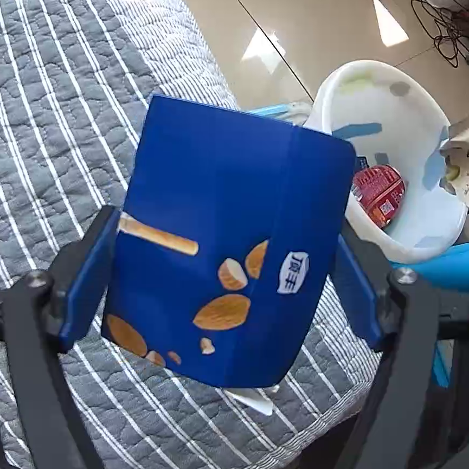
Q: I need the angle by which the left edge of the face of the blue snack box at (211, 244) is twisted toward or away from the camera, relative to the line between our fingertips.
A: away by 17 deg
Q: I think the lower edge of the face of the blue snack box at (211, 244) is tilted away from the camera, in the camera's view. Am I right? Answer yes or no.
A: yes
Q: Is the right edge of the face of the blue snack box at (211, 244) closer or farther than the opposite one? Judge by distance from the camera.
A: closer
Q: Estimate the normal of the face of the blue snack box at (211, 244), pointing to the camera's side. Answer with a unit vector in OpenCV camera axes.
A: [-0.24, 0.12, -0.96]
